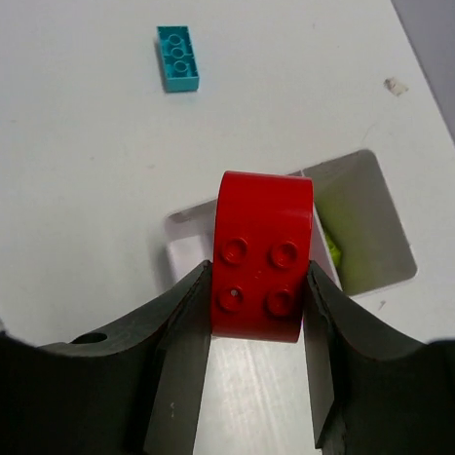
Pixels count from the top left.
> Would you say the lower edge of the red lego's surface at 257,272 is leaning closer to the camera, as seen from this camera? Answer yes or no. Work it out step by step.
Normal (right, down, forward): (-0.11, 0.14, -0.98)
Result: No.
